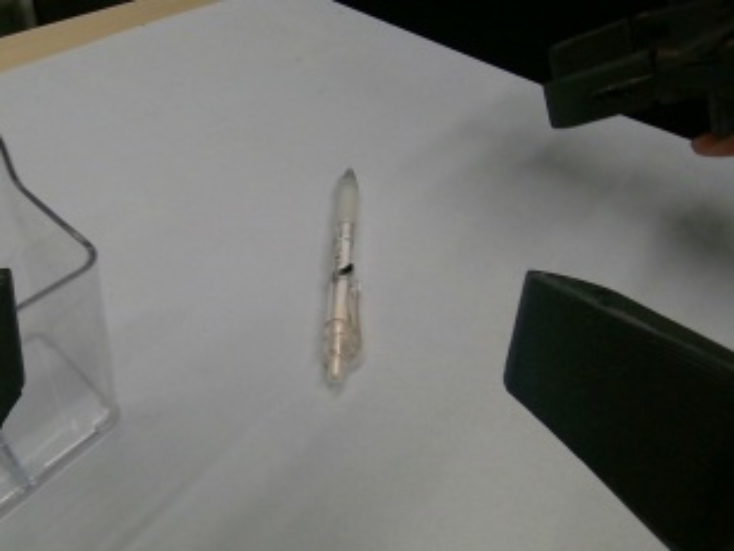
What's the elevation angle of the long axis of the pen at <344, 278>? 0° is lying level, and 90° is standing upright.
4°

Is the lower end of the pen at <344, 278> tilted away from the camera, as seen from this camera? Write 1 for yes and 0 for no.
0

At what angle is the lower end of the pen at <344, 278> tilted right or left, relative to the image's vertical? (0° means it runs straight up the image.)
2° left

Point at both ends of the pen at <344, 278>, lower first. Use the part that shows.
<341, 386> and <347, 169>

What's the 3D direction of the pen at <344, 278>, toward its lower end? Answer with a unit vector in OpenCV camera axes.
x=0.01, y=0.77, z=-0.64

